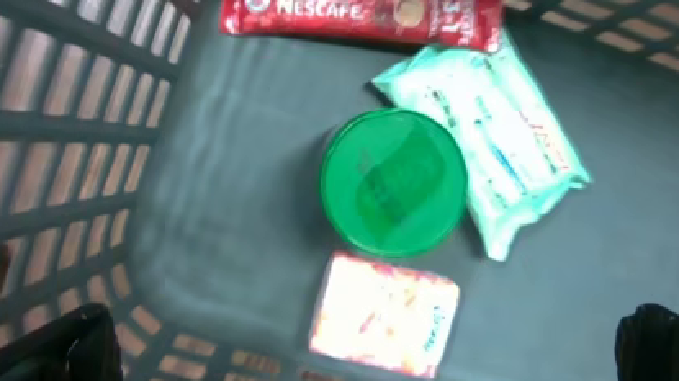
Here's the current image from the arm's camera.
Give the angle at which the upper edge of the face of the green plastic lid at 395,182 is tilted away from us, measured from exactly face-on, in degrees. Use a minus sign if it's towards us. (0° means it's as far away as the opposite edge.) -5
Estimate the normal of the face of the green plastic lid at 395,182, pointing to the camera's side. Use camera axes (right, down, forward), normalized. x=0.06, y=0.10, z=-0.99
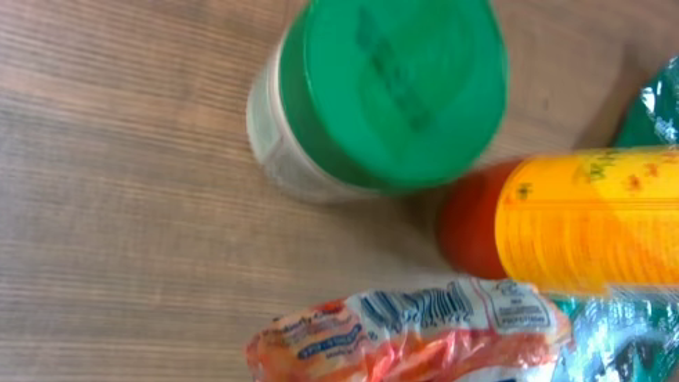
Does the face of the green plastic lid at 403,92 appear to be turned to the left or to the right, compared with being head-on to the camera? To the right.
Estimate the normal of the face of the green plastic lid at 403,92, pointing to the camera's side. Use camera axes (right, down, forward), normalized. x=0.30, y=-0.05, z=-0.95
